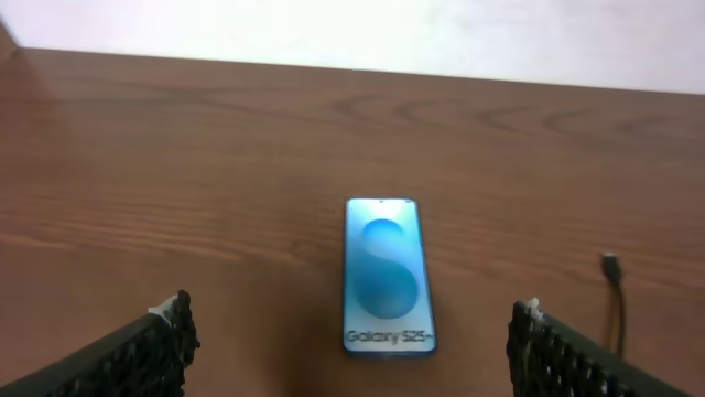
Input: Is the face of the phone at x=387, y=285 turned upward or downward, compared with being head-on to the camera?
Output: upward
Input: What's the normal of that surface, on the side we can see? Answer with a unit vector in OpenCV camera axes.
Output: x=0.02, y=-0.65, z=-0.76
